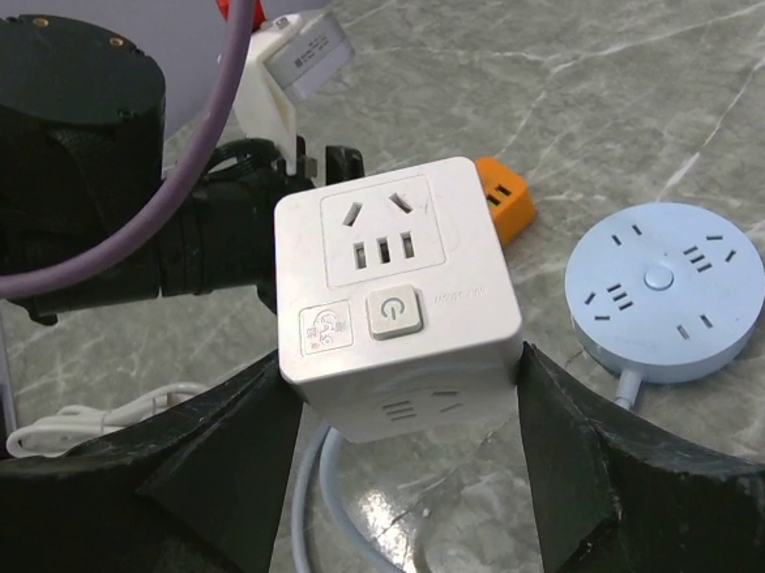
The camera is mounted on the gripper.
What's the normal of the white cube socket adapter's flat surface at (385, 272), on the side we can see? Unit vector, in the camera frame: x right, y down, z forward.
(-0.20, -0.49, -0.85)
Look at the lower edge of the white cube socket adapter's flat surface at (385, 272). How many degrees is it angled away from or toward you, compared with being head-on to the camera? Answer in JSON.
{"direction": "toward", "degrees": 32}
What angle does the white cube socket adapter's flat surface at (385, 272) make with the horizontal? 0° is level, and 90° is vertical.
13°.
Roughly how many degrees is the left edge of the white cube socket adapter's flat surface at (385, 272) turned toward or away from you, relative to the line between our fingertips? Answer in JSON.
{"direction": "away", "degrees": 7}
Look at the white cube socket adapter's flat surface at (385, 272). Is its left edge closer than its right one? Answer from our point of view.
No.
